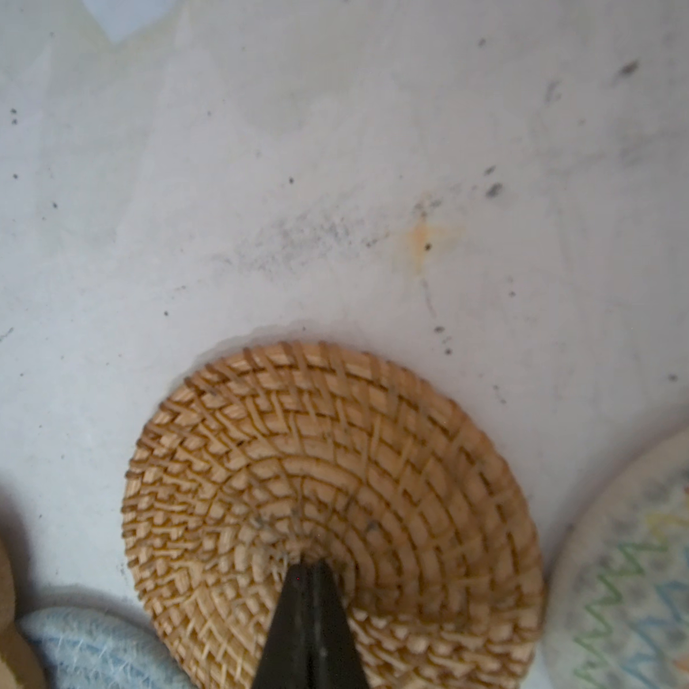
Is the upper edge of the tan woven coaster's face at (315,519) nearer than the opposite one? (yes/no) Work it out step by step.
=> Normal (right, down, forward): [-0.16, 0.14, -0.98]
Result: Yes
